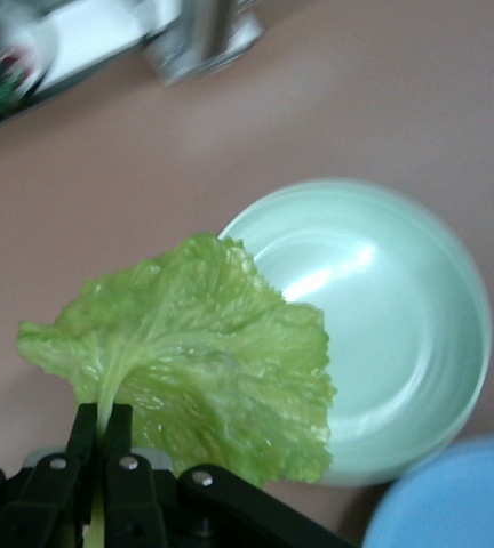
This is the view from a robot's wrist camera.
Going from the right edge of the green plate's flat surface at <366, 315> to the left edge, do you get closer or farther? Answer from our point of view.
Closer.
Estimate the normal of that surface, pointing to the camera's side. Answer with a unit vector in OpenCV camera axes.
[0.16, -0.18, -0.97]
